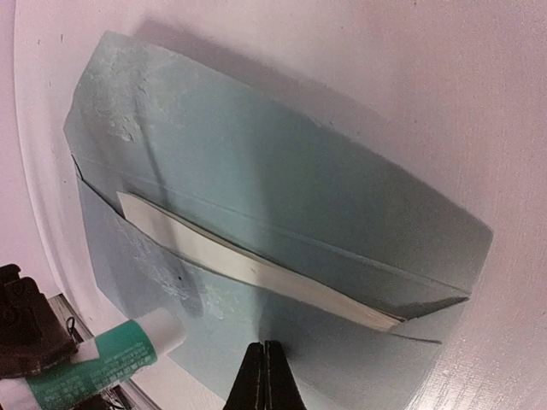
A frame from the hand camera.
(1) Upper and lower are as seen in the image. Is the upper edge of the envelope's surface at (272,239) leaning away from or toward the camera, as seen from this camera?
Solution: toward the camera
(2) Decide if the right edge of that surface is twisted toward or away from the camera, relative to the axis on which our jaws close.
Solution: toward the camera
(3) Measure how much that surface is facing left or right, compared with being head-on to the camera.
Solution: left by 39°
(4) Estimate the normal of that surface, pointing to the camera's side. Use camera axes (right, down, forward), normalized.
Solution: [-0.58, 0.28, -0.76]
